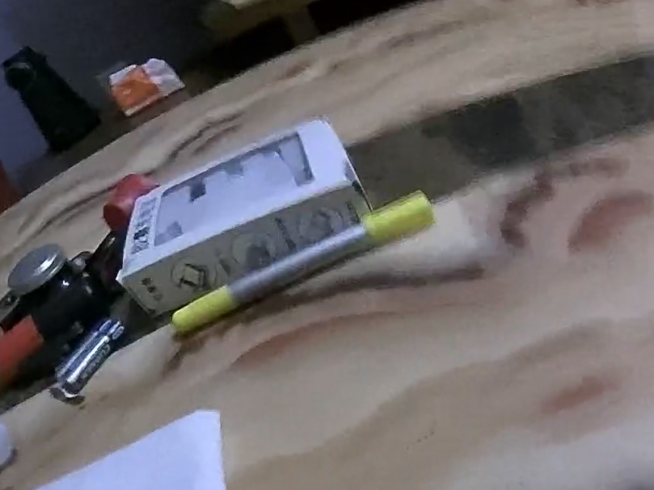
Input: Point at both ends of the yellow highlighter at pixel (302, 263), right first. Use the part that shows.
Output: (431, 206) and (174, 327)
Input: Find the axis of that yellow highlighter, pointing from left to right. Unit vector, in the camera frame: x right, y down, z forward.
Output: [0.90, -0.44, 0.05]
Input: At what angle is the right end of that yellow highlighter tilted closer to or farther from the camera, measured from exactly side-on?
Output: 0°.
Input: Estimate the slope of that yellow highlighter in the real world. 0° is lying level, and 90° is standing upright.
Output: 0°.
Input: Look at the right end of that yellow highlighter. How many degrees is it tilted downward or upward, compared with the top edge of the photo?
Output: 25° up.
